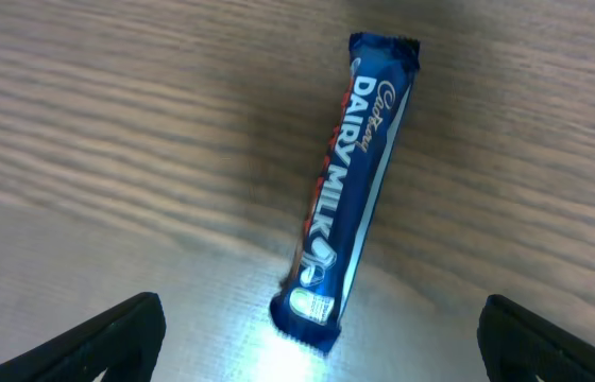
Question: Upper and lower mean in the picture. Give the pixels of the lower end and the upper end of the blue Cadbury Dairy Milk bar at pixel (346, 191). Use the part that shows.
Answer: (301, 344) and (392, 34)

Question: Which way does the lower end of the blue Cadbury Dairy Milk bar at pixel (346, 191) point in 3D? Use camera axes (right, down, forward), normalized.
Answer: (-0.28, 0.96, -0.01)

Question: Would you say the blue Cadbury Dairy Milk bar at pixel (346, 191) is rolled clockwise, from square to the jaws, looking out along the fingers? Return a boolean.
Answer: true

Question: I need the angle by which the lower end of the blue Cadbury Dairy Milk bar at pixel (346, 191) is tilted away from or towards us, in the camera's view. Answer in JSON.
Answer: {"direction": "towards", "degrees": 3}

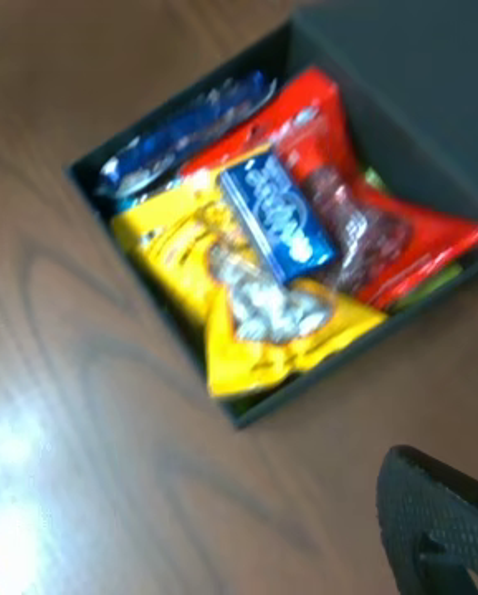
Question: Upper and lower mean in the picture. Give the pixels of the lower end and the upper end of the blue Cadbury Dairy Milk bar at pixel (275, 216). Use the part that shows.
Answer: (312, 272) and (238, 160)

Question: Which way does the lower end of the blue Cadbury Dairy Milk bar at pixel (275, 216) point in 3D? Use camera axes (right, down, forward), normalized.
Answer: (0.51, 0.85, -0.14)

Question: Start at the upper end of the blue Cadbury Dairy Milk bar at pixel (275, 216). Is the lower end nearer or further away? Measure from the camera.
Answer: nearer

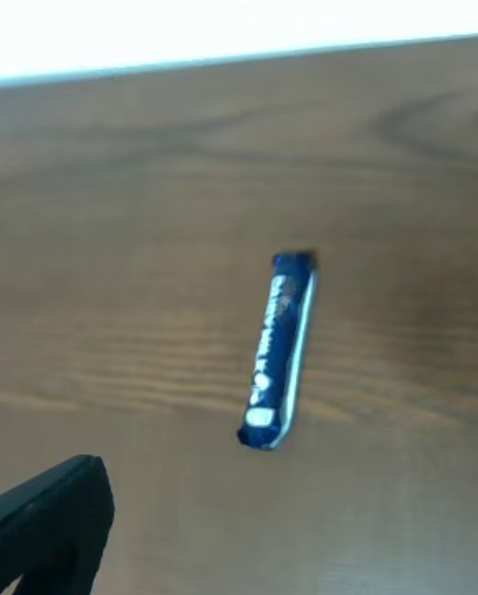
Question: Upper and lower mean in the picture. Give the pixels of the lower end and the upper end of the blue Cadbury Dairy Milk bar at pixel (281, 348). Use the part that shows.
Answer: (264, 449) and (297, 251)

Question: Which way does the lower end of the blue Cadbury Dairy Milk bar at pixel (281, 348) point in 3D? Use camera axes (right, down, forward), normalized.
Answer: (-0.19, 0.92, -0.35)

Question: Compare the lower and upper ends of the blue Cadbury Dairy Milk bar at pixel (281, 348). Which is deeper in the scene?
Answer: upper

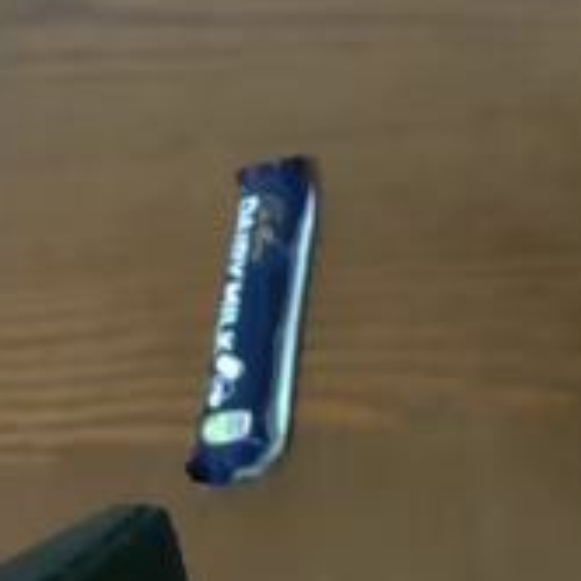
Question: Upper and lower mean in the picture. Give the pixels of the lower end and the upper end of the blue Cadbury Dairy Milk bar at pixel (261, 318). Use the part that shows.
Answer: (239, 486) and (283, 156)

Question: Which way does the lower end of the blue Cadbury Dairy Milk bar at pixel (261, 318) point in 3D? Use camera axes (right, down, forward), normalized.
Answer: (-0.09, 0.89, -0.46)

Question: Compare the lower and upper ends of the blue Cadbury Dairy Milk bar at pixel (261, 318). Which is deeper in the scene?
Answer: upper

